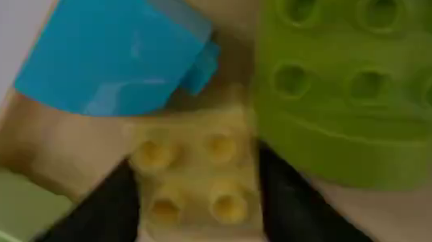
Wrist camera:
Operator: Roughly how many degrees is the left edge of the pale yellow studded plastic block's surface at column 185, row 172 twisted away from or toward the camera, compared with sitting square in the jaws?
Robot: toward by 1 degree
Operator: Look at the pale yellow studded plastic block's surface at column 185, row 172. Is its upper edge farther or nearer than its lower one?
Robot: nearer
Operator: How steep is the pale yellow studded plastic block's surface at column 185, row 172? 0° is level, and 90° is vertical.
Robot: 8 degrees
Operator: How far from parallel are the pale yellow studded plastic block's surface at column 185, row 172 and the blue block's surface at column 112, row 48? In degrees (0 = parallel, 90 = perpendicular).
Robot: 7 degrees
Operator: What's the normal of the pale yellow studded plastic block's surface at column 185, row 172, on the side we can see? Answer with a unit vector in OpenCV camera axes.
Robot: [0.06, 0.32, -0.95]
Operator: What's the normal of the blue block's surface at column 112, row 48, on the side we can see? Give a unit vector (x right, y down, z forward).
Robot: [-0.02, 0.40, -0.92]
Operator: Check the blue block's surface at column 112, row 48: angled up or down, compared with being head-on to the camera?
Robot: down
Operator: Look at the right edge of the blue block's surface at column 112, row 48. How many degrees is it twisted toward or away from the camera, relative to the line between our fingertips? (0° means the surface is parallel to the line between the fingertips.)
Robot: toward by 3 degrees
